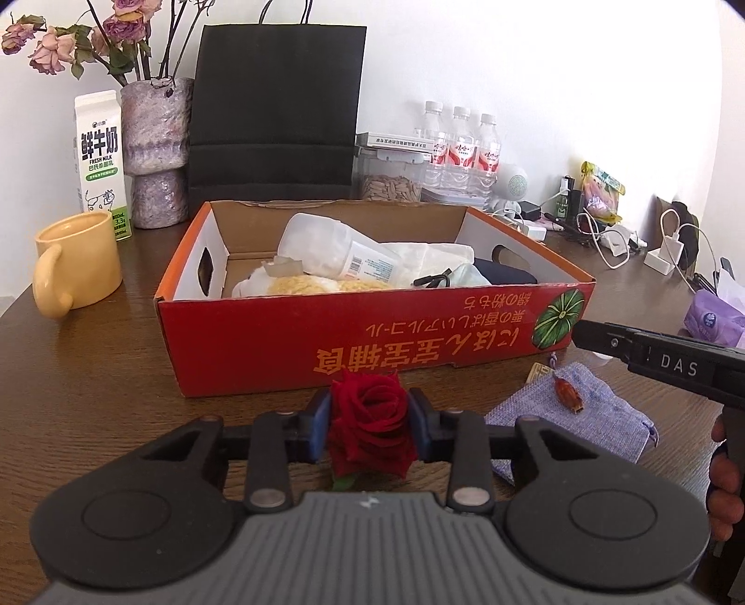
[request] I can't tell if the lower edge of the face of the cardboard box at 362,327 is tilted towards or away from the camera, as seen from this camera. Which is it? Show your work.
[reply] Normal (right, down, forward): (0.29, 0.52, -0.80)
Result: away
